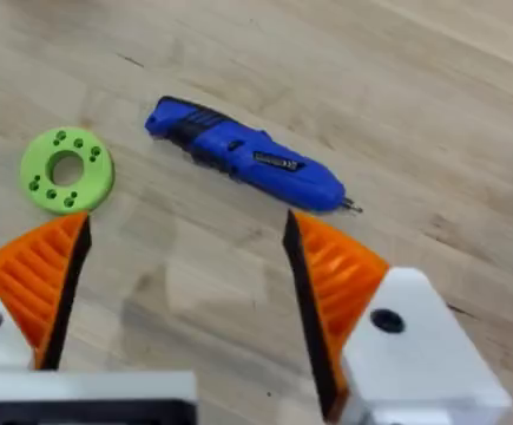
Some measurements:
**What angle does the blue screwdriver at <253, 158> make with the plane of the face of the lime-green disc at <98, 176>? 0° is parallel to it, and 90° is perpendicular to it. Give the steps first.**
Ends: right <360, 211>; left <152, 108>
Axis, left to right (right, down, forward): (0.89, 0.46, 0.05)
Other normal: (0.17, -0.19, -0.97)
Result: 1 degree

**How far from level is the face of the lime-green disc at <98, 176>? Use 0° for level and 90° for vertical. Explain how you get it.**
Normal (right, down, forward): (0.17, -0.19, -0.97)
Up: (0.19, -0.19, -0.96)
Result: 1 degree

